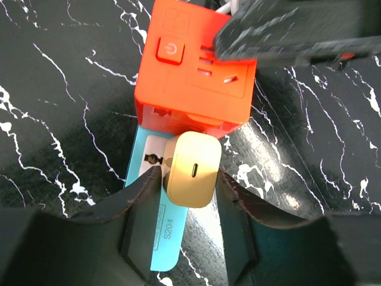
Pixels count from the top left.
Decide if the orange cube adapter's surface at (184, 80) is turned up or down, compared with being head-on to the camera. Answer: Up
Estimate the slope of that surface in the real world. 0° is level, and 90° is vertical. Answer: 6 deg
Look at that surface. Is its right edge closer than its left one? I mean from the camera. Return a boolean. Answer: False
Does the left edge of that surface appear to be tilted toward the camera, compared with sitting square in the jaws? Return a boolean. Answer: True
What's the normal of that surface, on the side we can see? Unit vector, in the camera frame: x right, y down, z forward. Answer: x=0.17, y=-0.11, z=-0.98
